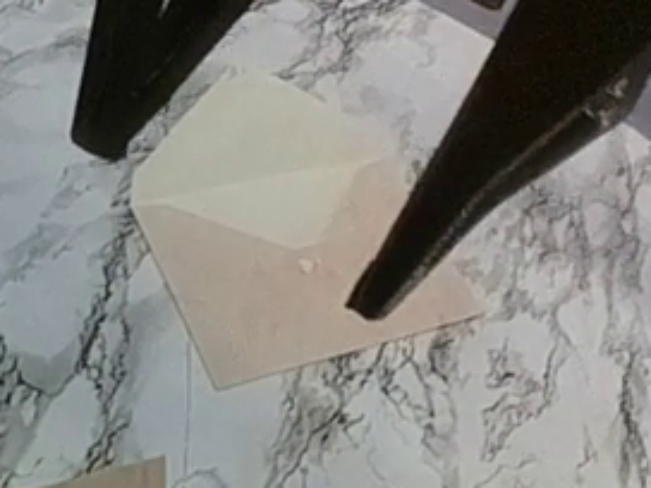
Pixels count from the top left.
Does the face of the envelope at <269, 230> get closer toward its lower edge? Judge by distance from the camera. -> yes
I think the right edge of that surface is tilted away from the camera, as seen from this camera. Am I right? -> yes
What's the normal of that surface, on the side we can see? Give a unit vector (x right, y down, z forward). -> [0.30, -0.60, -0.74]
